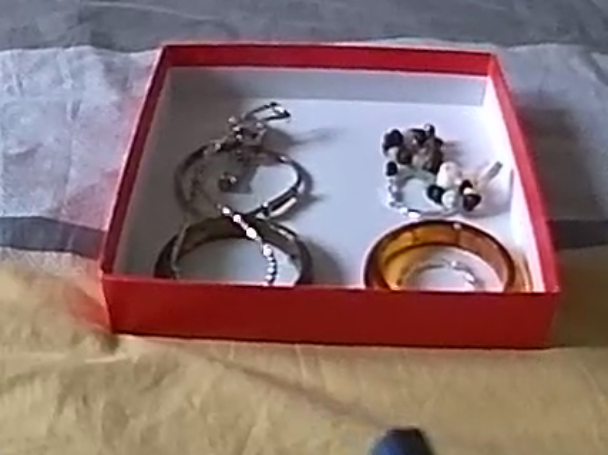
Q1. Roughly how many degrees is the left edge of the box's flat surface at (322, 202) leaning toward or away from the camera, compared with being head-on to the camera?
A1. 5° toward

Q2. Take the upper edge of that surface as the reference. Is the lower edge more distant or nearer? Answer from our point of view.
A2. Nearer

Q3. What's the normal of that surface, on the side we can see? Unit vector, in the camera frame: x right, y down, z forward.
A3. x=0.04, y=-0.74, z=-0.67

